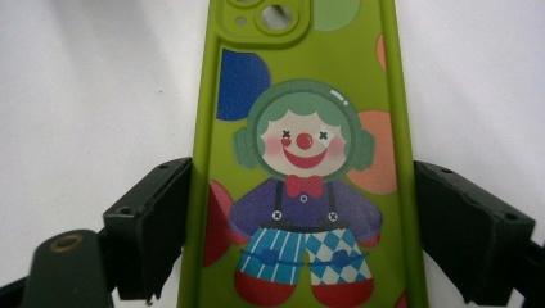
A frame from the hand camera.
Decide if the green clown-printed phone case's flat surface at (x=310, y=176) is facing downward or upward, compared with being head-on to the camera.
Up.
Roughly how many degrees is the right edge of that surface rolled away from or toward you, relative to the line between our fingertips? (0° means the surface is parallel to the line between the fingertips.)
Toward by 1°.
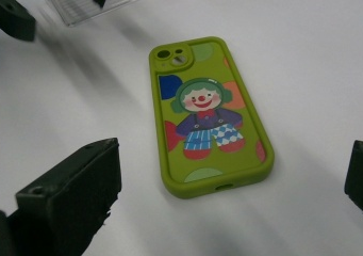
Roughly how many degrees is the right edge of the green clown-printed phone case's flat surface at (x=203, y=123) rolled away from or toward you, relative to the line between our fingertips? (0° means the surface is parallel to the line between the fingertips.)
Toward by 3°.
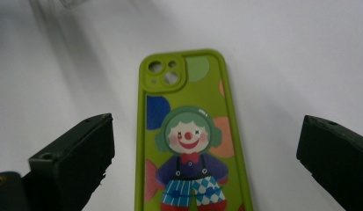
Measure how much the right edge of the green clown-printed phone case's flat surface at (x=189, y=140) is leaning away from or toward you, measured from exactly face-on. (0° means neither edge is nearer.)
Toward by 2°.
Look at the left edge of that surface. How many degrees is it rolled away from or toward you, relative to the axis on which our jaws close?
Away by 4°.
